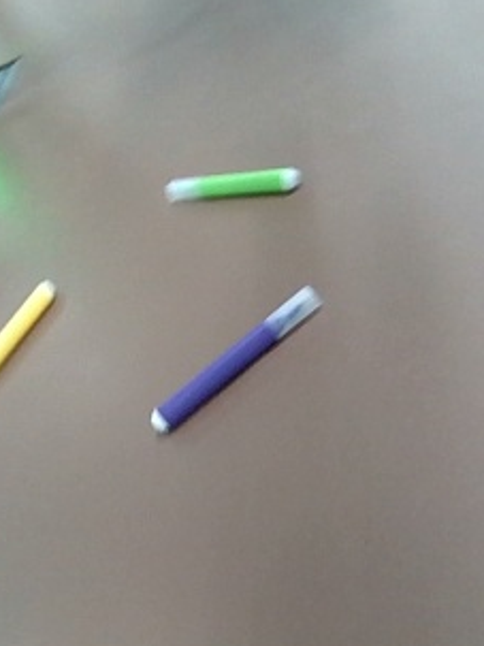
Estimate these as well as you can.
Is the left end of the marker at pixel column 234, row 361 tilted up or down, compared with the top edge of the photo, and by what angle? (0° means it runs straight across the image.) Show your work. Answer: Ends: left column 154, row 428; right column 315, row 293
Result: Down by 40°
